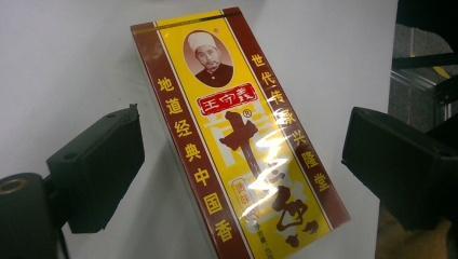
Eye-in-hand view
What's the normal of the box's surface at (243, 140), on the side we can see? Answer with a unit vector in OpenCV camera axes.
(0.21, -0.34, -0.92)
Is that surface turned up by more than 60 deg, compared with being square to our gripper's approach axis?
No
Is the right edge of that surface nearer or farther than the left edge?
Farther
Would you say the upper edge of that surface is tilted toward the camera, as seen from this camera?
No
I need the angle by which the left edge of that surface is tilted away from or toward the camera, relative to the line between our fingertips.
12 deg toward the camera
